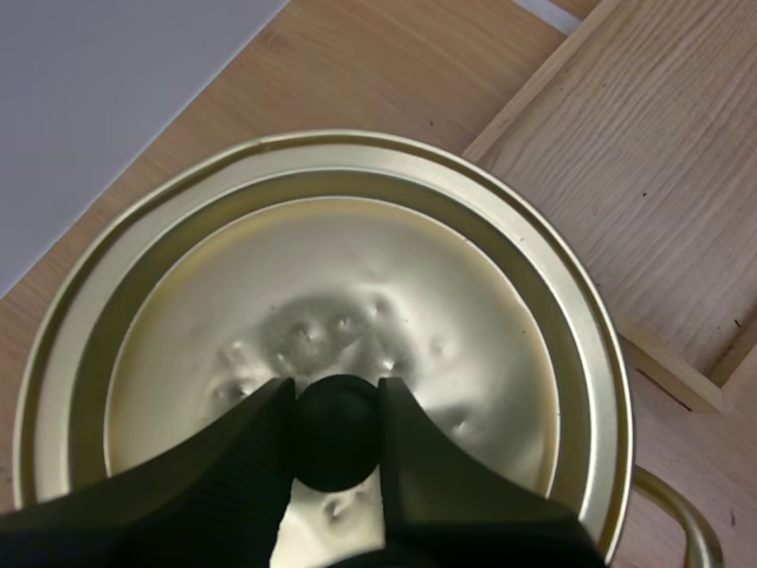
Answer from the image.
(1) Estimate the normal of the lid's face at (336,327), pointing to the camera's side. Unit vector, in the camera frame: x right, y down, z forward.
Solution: [0.03, -0.05, -1.00]
